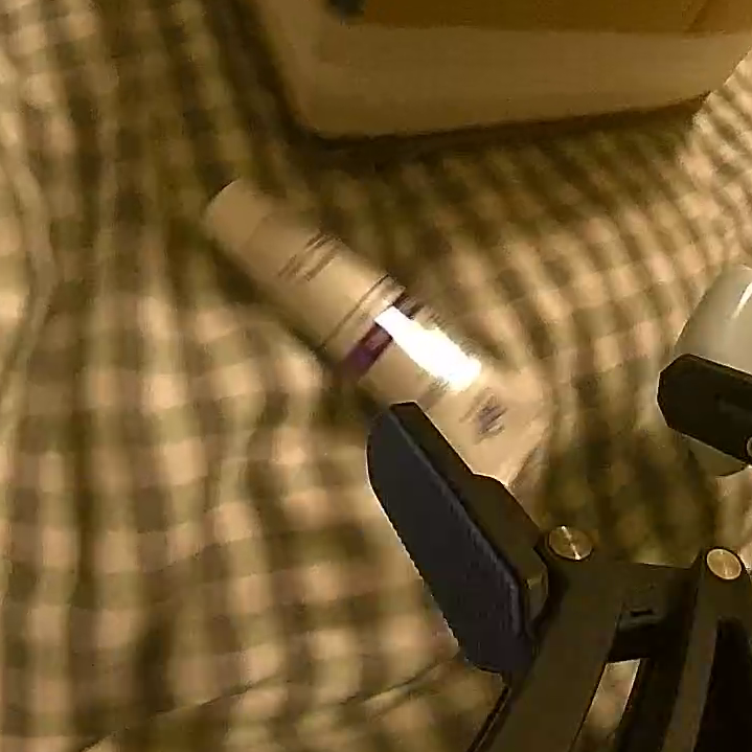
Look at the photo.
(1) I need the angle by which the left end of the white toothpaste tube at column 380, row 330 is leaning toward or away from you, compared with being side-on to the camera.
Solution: Toward by 1 deg.
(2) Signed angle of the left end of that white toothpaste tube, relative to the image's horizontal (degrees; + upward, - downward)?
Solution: 38
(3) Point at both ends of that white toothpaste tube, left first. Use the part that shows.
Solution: column 211, row 202 and column 542, row 461
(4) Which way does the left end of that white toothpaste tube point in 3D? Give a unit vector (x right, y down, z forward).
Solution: [-0.79, -0.62, -0.05]
